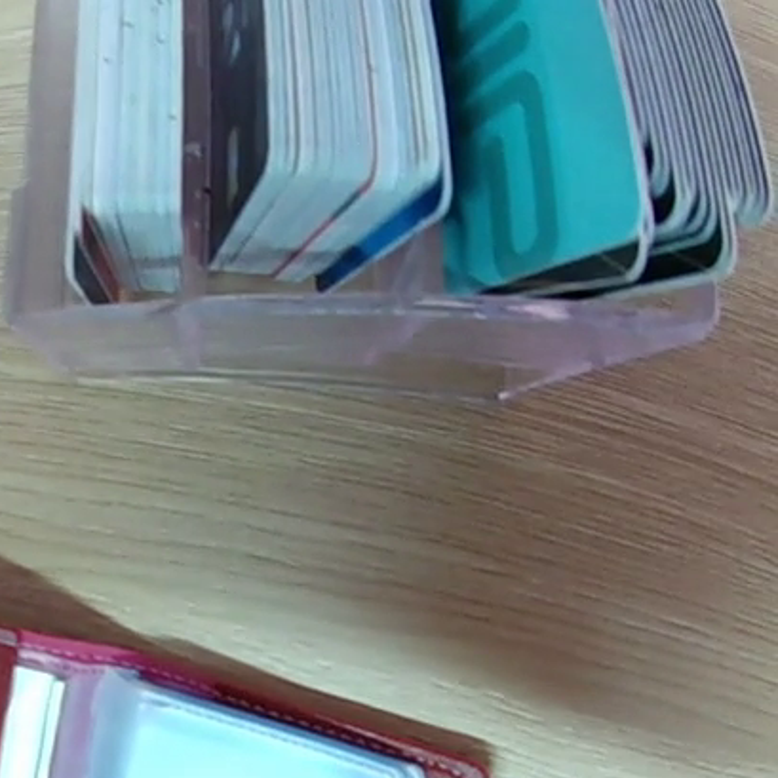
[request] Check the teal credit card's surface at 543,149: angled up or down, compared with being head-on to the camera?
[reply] up
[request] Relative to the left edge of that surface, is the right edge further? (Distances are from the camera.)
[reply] nope
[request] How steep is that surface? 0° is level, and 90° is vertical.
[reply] 56°
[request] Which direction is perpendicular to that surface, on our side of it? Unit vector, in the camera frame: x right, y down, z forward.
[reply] x=-0.89, y=-0.08, z=-0.44
